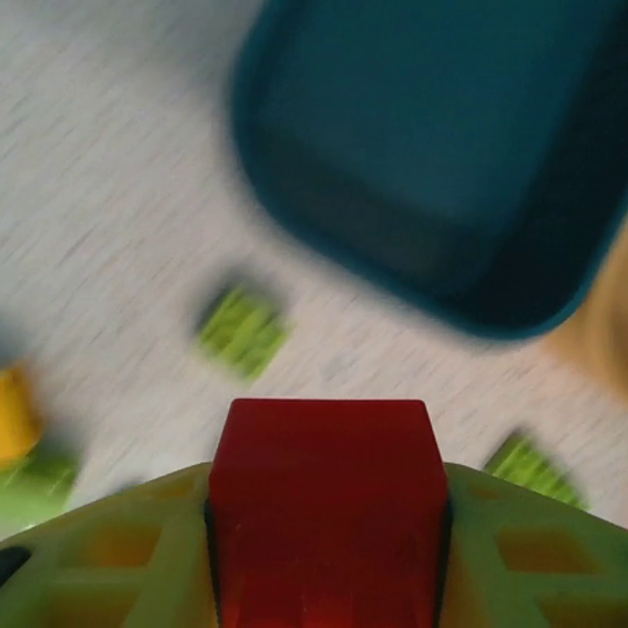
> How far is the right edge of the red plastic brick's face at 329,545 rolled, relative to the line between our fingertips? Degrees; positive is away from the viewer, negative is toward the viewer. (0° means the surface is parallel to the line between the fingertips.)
1
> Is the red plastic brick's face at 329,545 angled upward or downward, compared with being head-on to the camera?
down
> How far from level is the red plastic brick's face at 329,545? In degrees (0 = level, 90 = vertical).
15°
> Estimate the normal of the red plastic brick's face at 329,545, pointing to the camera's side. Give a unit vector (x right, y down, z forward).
[-0.01, 0.19, -0.98]
